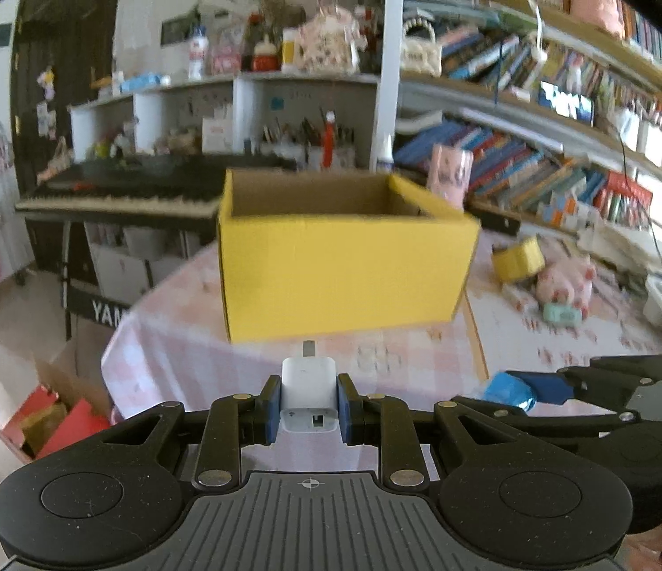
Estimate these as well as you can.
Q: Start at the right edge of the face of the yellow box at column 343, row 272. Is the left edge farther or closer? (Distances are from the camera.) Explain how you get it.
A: Normal (right, down, forward): x=0.25, y=0.52, z=-0.81
Result: closer
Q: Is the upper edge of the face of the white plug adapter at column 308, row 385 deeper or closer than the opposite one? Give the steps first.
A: Normal (right, down, forward): x=0.01, y=-0.78, z=-0.63
Result: deeper
